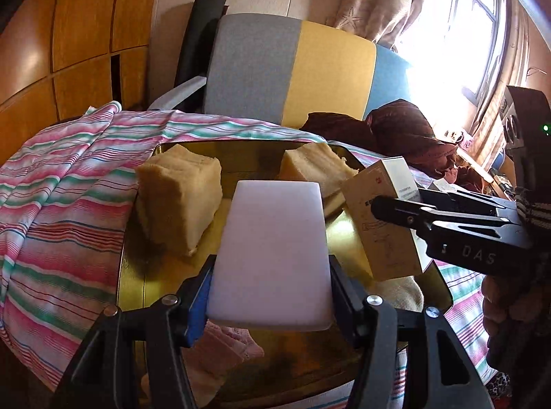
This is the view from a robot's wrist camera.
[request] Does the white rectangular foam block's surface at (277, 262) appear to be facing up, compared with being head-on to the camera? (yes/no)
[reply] Yes.
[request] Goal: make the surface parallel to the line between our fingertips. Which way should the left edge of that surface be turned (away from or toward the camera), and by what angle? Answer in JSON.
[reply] {"turn": "toward", "degrees": 2}
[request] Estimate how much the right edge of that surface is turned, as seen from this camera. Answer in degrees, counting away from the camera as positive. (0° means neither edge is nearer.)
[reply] 0
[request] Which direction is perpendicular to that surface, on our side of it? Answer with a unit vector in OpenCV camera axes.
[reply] [-0.01, -0.70, -0.71]
